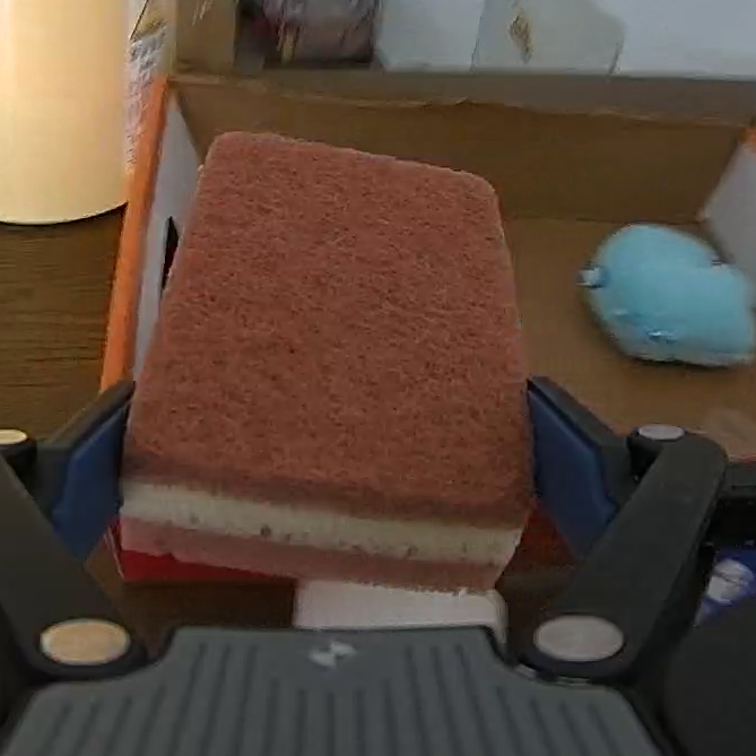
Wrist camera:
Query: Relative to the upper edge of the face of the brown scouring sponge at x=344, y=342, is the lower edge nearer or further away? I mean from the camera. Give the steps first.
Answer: Normal (right, down, forward): [0.17, -0.62, -0.76]
Result: nearer
